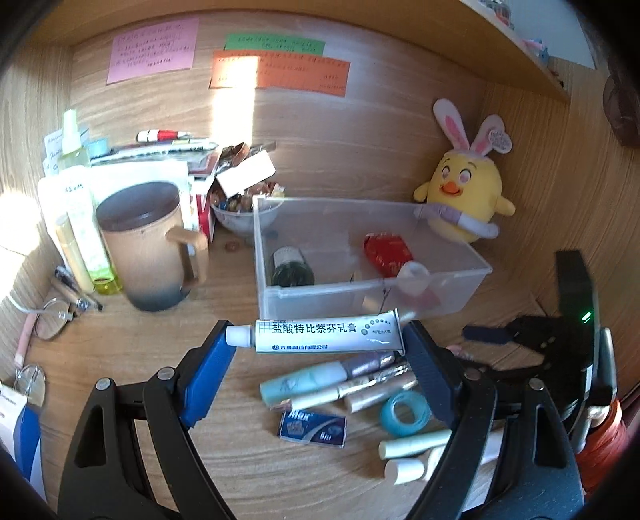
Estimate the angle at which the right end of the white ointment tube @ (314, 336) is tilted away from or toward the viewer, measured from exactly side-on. Away by 6°.
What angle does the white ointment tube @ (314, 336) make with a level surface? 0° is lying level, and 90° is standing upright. 4°.
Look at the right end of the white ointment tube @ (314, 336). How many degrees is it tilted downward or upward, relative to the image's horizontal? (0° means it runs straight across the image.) Up by 2°.
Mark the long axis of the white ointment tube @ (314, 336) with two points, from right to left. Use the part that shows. (402, 330) and (225, 336)
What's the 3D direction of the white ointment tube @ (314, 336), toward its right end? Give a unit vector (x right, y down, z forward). x=0.99, y=-0.01, z=0.12
